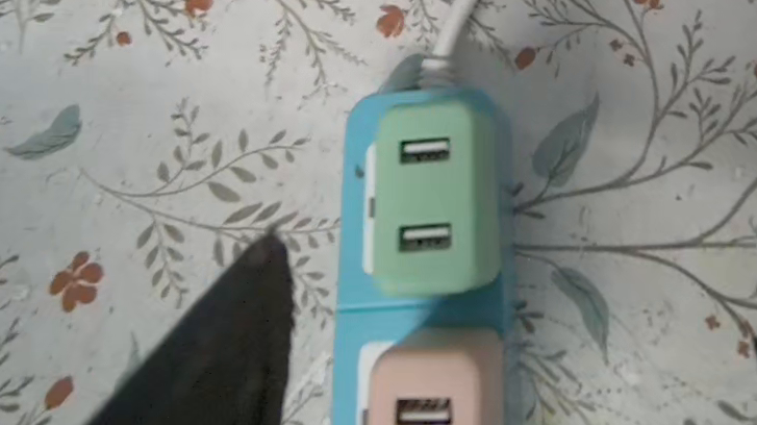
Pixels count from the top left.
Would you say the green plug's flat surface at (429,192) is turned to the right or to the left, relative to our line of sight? to the left
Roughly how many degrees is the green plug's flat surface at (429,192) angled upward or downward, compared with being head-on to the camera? 0°
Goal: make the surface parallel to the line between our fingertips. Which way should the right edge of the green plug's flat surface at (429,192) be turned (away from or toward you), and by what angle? turn it away from me by 6°
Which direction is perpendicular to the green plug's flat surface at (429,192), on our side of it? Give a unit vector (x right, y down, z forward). (-0.29, 0.01, -0.96)
